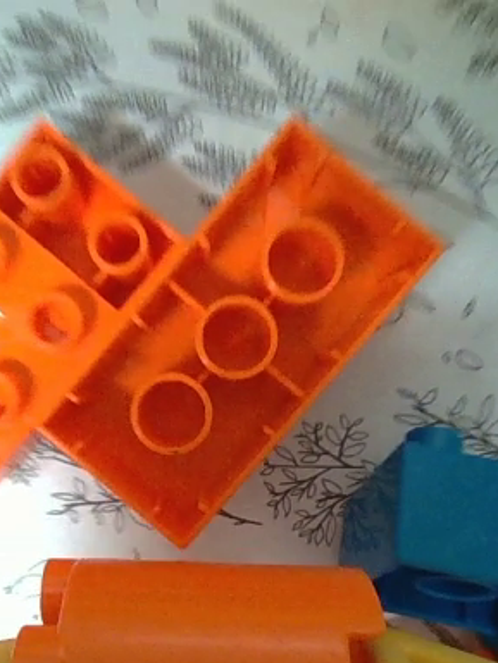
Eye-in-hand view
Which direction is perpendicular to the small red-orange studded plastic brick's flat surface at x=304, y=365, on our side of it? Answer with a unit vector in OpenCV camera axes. x=0.09, y=-0.07, z=-0.99
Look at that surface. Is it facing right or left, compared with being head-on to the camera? right
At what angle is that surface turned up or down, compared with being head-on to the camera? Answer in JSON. {"direction": "up", "degrees": 1}
